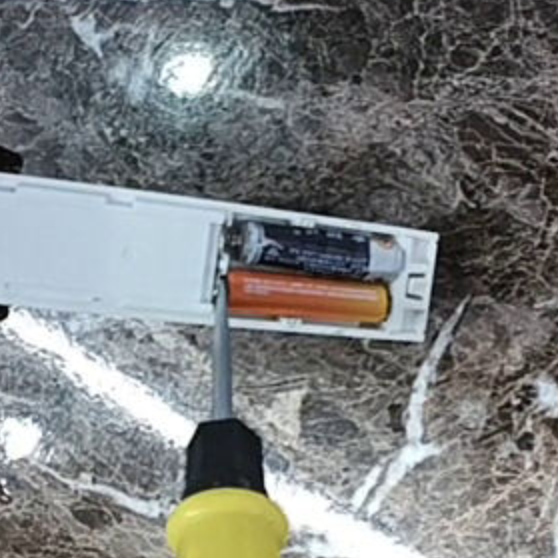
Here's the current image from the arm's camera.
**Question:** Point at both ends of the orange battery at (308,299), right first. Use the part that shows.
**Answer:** (389,306) and (227,291)

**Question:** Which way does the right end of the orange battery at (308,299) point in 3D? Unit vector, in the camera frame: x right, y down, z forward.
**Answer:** [0.92, 0.10, 0.37]

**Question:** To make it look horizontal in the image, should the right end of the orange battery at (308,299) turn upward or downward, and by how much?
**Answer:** turn it 5 degrees up

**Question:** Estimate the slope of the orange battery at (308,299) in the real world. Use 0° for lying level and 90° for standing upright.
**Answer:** 34 degrees

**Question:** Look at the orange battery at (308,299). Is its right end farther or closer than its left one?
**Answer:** farther

